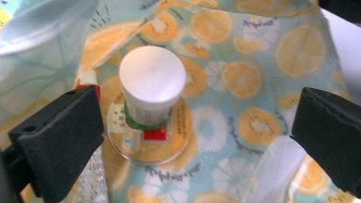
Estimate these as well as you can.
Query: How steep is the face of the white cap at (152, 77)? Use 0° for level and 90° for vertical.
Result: 5°
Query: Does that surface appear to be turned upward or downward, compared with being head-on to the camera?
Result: Upward
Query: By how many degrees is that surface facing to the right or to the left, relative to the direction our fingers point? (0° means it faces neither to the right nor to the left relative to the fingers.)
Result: 9° to the right
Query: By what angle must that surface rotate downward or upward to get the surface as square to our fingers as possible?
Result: Turn it 37° downward
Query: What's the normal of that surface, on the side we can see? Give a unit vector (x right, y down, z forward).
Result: [0.12, -0.39, -0.91]
